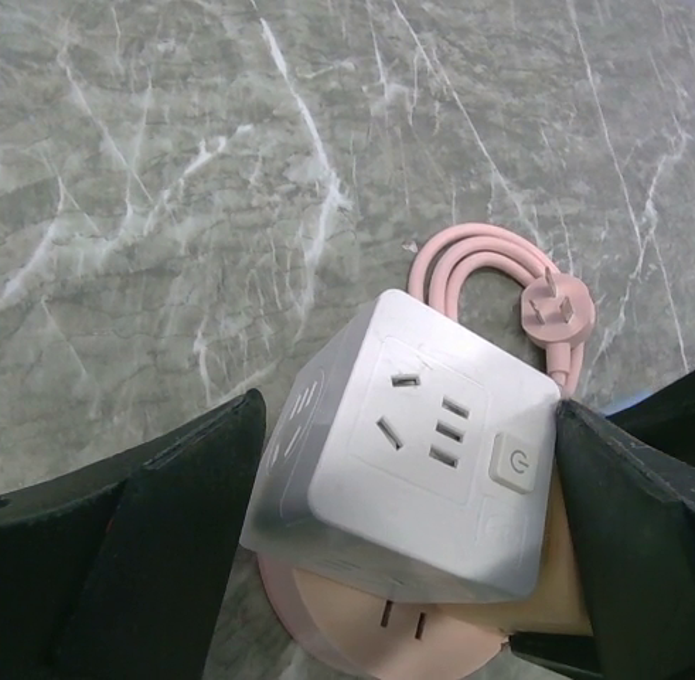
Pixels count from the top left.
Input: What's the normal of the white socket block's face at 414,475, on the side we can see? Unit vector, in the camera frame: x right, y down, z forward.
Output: (0.37, -0.39, -0.84)
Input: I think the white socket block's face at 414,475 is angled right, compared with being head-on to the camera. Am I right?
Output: Yep
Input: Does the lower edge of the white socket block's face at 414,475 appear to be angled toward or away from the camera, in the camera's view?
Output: Toward
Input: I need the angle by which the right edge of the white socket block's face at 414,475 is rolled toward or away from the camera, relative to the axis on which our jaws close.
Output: 29° away
